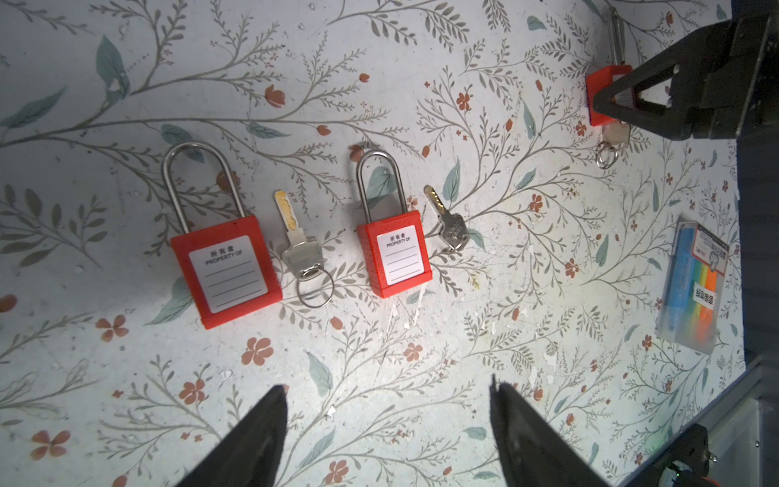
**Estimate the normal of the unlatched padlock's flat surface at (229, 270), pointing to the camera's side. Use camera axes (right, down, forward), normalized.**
[0.39, 0.04, -0.92]

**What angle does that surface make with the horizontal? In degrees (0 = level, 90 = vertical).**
0°

